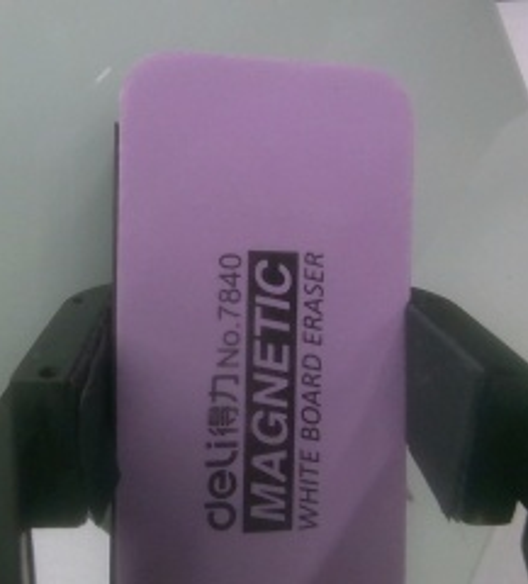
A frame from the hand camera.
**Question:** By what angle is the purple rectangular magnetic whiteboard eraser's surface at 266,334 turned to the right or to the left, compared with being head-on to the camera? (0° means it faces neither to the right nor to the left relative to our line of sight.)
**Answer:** 14 degrees right.

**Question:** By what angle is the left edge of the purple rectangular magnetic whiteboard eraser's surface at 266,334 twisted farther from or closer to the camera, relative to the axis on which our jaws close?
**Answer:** 7 degrees closer.

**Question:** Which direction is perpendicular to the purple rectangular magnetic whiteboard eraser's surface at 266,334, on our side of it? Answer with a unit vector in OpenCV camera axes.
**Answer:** [0.24, 0.00, -0.97]

